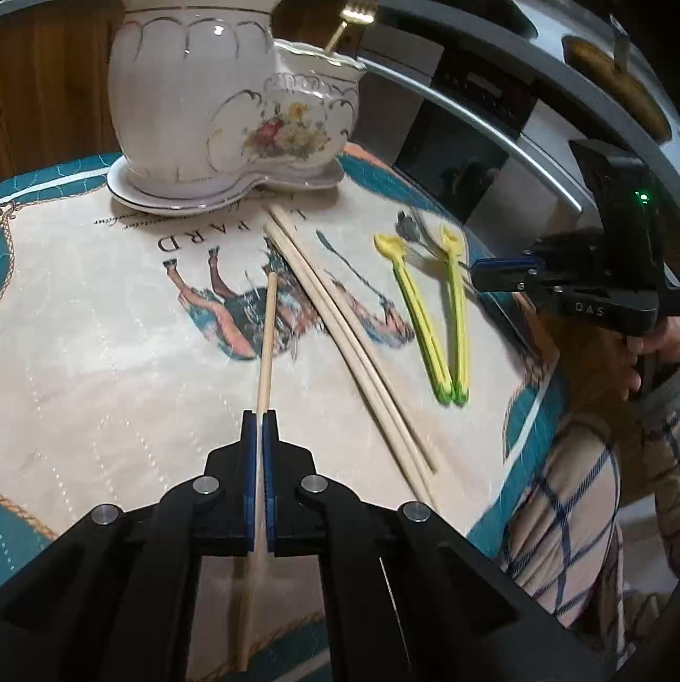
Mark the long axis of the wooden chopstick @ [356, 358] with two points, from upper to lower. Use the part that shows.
[264, 211] and [432, 512]
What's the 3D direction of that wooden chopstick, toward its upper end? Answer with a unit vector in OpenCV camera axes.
x=-0.47, y=-0.81, z=0.35
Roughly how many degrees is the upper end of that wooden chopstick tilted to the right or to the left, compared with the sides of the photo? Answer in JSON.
{"direction": "left", "degrees": 29}
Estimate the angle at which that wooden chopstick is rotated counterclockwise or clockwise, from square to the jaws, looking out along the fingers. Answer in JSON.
{"direction": "CCW", "degrees": 29}
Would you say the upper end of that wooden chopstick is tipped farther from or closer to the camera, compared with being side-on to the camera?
farther
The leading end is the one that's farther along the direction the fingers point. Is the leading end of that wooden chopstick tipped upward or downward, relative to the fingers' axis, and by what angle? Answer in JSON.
{"direction": "up", "degrees": 46}
